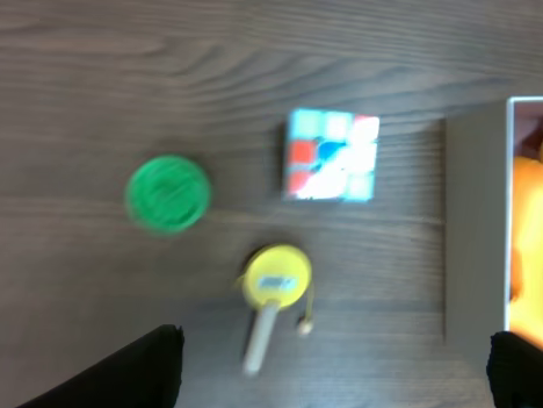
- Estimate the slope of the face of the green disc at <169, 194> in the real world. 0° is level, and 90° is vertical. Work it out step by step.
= Normal (right, down, forward): (0.01, 0.11, -0.99)
Up: (-0.02, 0.08, -1.00)
Result: 3°
